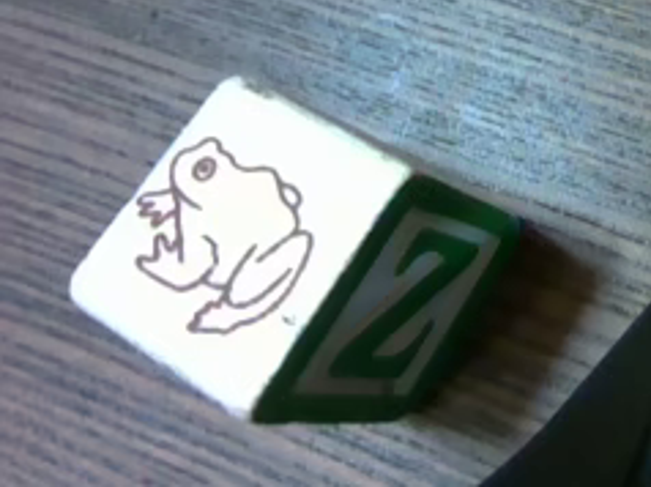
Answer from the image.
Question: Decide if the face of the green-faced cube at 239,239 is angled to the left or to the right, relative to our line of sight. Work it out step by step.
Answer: Normal (right, down, forward): (-0.58, -0.19, -0.79)
Result: Left.

